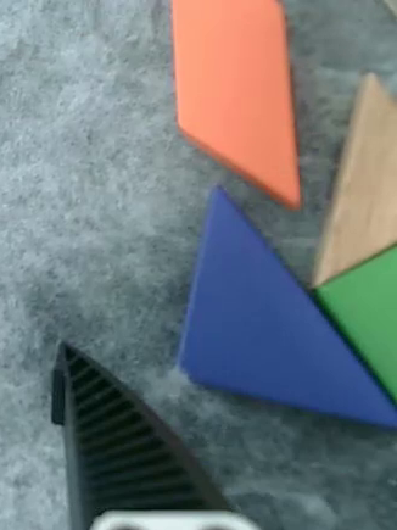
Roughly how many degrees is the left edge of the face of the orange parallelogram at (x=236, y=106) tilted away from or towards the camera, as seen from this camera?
Towards the camera by 2 degrees.

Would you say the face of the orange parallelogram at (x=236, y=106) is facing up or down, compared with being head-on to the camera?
Up.

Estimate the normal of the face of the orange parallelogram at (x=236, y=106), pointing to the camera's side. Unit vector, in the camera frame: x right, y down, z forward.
[0.00, -0.16, -0.99]

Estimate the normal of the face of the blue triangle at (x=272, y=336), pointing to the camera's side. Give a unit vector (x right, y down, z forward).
[-0.03, -0.18, -0.98]

